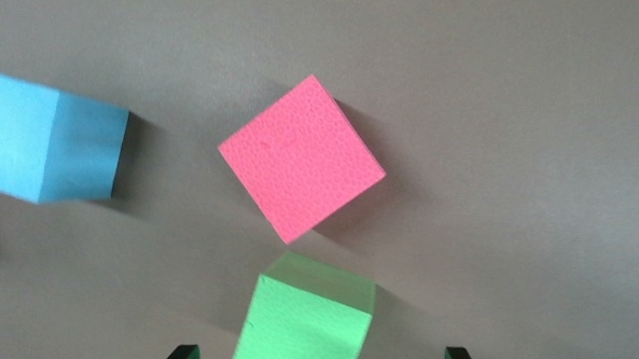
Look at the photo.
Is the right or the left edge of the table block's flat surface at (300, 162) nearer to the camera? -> the right edge
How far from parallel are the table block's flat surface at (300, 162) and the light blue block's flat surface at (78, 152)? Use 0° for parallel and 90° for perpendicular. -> 89°
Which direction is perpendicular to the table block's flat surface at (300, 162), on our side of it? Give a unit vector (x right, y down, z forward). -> x=-0.17, y=0.02, z=-0.98
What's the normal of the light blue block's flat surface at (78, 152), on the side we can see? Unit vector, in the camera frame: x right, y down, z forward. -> x=0.95, y=0.27, z=-0.19
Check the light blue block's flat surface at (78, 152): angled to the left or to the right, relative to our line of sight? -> to the right
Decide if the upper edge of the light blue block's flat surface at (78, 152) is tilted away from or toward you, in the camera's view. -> toward me
